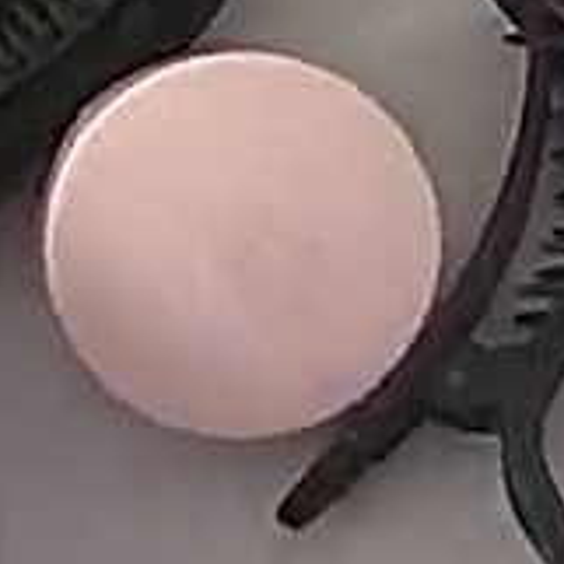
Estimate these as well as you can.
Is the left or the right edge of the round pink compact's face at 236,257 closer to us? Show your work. Normal (right, down, forward): [0.19, 0.13, -0.97]
Result: The left edge.
